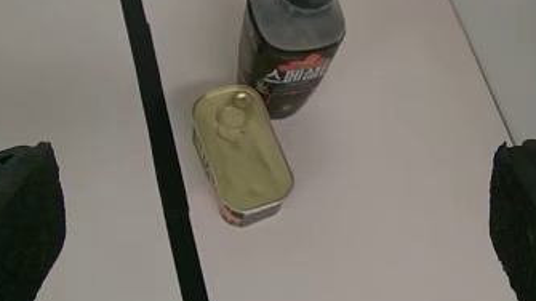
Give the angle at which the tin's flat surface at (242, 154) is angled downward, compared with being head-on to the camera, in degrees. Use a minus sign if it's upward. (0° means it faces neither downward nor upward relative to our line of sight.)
-21
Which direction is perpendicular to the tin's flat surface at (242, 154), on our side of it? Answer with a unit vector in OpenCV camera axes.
x=0.09, y=-0.37, z=-0.92
